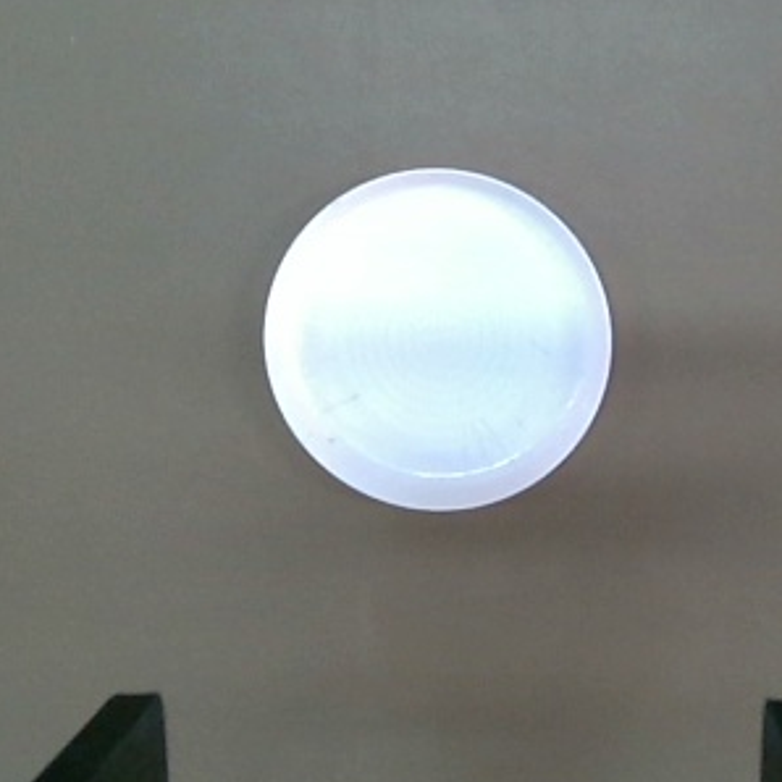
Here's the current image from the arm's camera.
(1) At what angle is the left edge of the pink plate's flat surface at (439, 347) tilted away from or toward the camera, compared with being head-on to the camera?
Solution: 6° away.
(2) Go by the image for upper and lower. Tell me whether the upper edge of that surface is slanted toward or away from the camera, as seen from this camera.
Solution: Toward.
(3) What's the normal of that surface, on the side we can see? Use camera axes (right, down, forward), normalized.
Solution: (-0.15, 0.20, -0.97)
